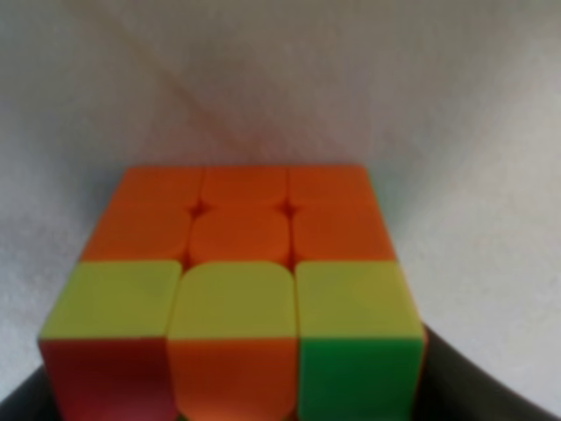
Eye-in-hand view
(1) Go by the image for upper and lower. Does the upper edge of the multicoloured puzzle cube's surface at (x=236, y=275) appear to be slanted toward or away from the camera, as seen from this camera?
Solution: Away
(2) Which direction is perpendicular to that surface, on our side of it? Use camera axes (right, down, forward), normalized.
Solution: x=0.01, y=-0.84, z=-0.54
